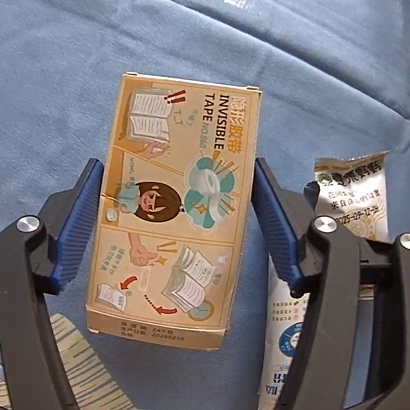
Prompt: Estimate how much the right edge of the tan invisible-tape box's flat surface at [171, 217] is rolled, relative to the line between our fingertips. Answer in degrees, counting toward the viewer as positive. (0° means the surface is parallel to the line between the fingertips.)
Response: 4

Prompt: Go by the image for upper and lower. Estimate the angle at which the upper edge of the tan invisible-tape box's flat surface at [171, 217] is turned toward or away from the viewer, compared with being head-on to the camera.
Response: 4° toward

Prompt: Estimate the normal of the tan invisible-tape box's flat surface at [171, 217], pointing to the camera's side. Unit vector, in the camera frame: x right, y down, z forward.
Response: x=0.04, y=0.02, z=-1.00

